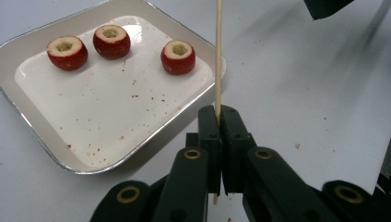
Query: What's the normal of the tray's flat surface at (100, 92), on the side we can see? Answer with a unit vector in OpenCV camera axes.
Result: [0.09, -0.53, -0.85]
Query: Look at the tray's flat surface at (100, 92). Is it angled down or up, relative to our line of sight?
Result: Up.
